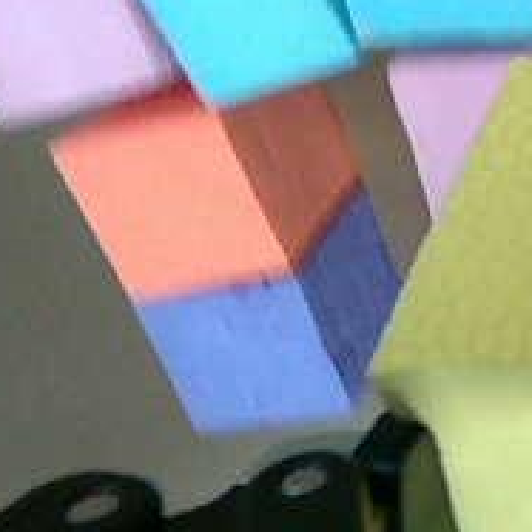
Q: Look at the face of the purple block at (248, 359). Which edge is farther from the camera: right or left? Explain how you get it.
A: Normal (right, down, forward): [-0.41, 0.56, -0.72]
Result: the left edge
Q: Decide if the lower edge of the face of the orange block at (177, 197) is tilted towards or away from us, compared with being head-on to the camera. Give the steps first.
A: Normal (right, down, forward): [-0.39, 0.58, -0.72]
Result: away from us
